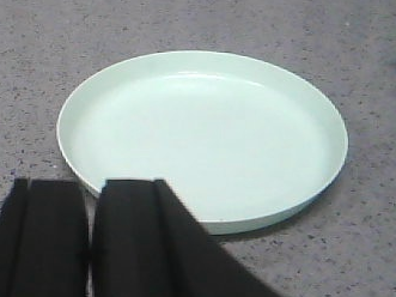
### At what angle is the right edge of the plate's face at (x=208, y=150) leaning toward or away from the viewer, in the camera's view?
5 degrees away

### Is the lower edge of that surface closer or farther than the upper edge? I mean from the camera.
Closer

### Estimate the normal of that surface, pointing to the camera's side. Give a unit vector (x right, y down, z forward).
(0.04, -0.78, -0.62)

